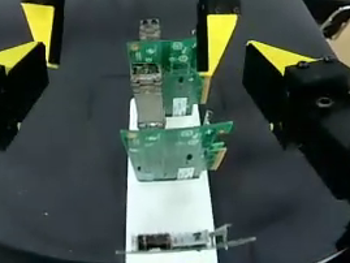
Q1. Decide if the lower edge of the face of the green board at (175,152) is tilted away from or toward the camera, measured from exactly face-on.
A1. away from the camera

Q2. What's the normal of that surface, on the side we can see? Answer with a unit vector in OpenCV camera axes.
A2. [0.09, 0.90, -0.44]

